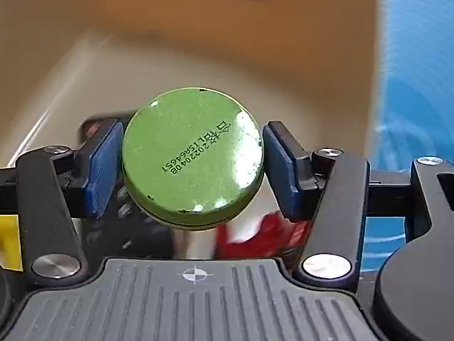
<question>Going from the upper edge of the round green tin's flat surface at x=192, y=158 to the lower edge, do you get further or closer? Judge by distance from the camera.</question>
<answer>Closer</answer>
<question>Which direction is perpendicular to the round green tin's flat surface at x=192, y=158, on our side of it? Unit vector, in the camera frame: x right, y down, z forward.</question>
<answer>x=0.03, y=-0.43, z=-0.90</answer>
